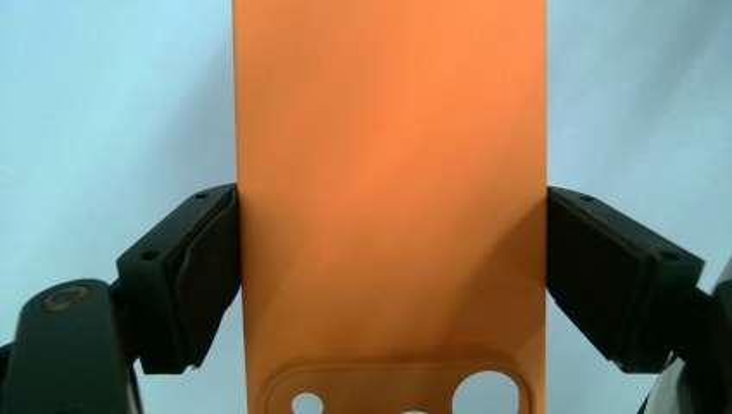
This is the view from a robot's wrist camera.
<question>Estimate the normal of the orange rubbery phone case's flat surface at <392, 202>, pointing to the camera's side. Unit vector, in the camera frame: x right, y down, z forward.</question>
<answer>x=0.03, y=0.05, z=-1.00</answer>
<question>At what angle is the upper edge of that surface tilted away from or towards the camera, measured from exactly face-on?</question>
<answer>Towards the camera by 2 degrees.</answer>
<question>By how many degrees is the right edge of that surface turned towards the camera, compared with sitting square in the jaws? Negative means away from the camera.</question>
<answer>-2</answer>
